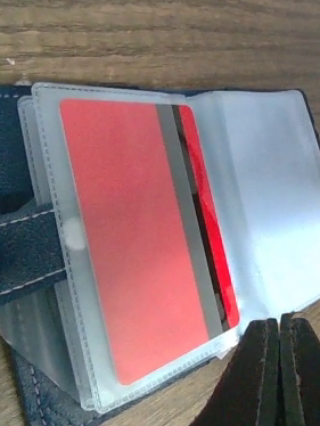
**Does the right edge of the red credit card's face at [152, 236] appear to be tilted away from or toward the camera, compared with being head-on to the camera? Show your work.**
Normal (right, down, forward): x=0.59, y=-0.16, z=-0.79
Result: away from the camera

